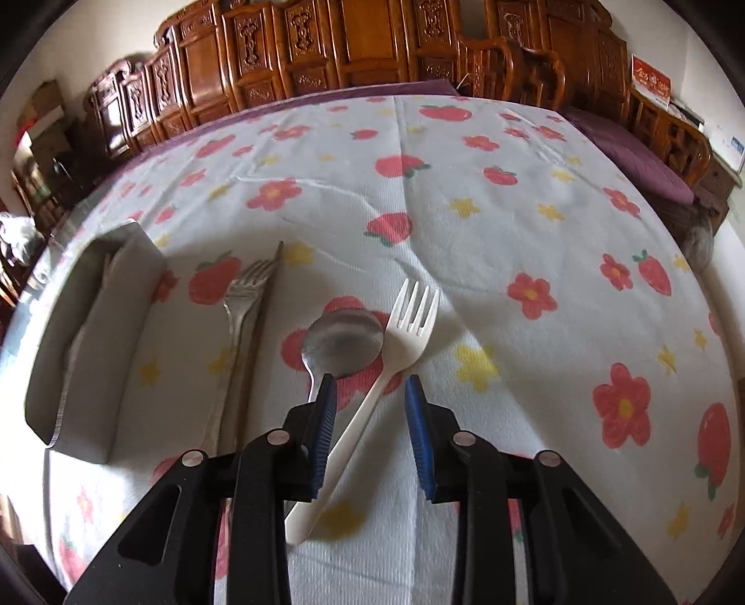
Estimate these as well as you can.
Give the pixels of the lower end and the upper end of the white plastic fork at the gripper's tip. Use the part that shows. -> (289, 543) and (430, 285)
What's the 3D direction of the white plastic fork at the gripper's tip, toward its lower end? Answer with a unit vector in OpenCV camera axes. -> x=-0.46, y=0.76, z=-0.46
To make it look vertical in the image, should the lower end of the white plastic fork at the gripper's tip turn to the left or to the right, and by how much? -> turn it right by 29°
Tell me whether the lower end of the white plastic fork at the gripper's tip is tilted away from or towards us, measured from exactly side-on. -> towards
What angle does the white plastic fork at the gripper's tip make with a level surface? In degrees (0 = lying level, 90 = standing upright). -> 0°
